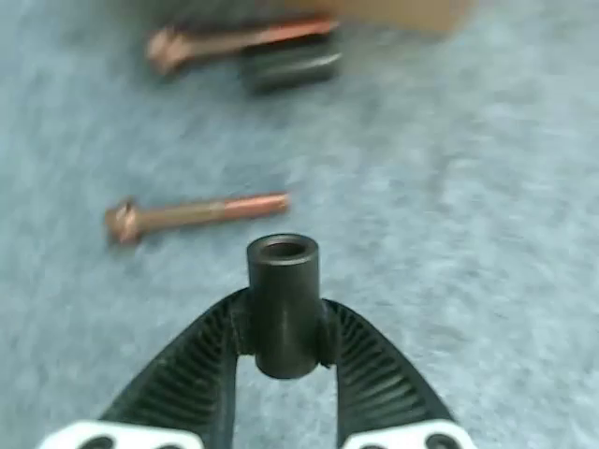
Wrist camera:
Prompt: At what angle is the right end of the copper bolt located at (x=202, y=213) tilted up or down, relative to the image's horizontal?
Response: up by 8°

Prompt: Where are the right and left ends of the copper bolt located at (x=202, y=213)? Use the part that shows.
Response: (x=288, y=201) and (x=105, y=226)

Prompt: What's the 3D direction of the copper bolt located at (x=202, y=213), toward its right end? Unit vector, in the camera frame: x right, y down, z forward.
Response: x=0.99, y=-0.14, z=-0.02

